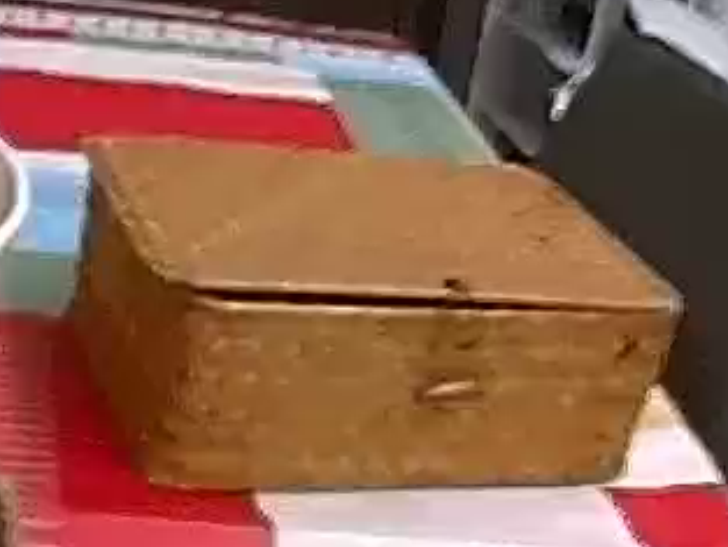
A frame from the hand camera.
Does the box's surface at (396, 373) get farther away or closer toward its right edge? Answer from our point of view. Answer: Farther away.
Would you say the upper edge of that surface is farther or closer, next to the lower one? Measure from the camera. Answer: Closer.
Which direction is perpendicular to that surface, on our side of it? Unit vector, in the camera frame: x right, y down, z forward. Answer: (0.39, 0.43, -0.81)
